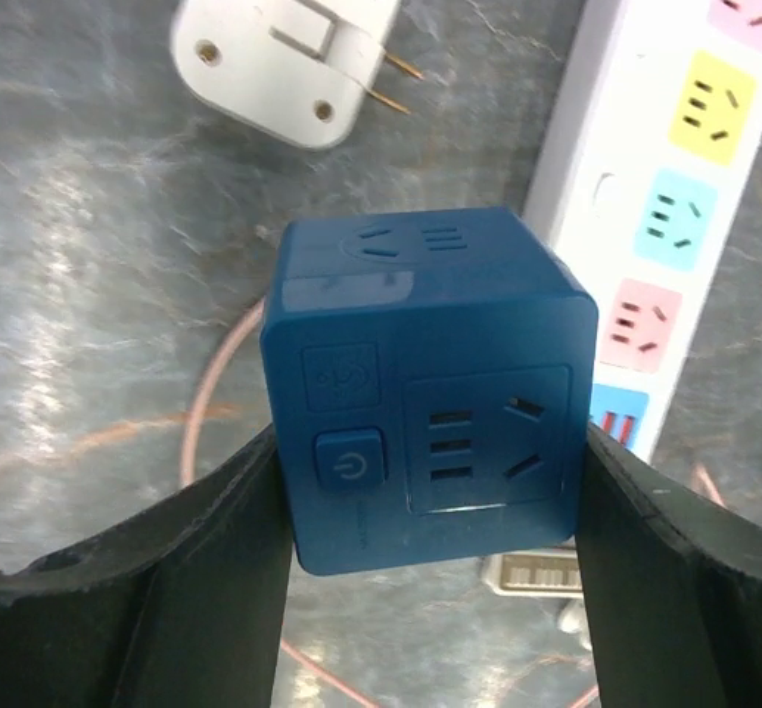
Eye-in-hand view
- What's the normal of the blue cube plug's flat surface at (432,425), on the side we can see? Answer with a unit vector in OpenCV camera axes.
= [0.06, 0.39, -0.92]
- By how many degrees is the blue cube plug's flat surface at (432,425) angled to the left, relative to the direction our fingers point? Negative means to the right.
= -10
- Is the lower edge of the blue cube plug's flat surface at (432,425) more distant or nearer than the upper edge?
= more distant
